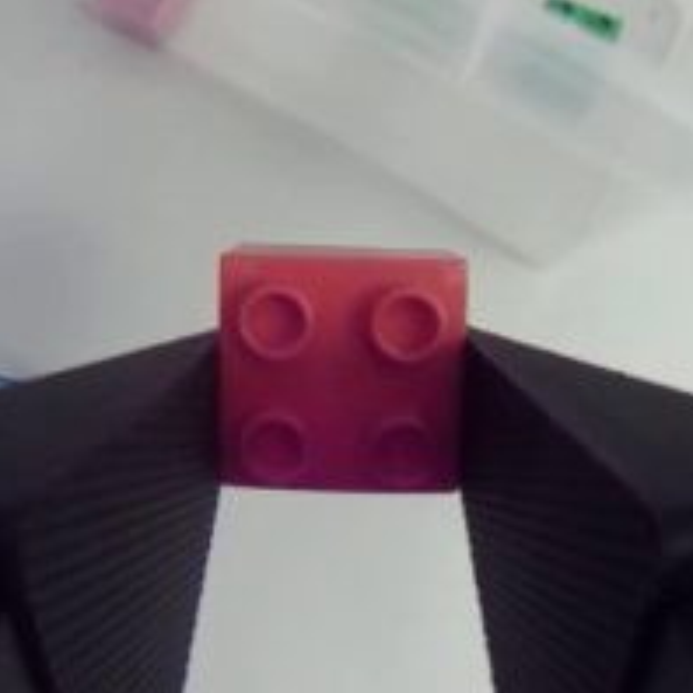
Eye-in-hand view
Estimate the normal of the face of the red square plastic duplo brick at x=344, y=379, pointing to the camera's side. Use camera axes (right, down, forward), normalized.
(-0.02, 0.22, -0.98)
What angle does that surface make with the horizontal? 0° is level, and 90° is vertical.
20 degrees
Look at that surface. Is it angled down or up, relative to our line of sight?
down
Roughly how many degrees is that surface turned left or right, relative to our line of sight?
1 degree left
